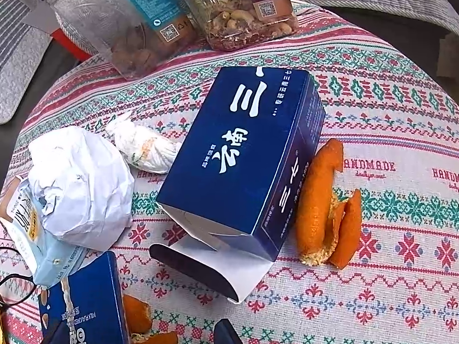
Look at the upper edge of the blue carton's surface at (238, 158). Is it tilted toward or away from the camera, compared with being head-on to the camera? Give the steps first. Normal (right, down, forward): [-0.28, -0.50, -0.82]
Result: away
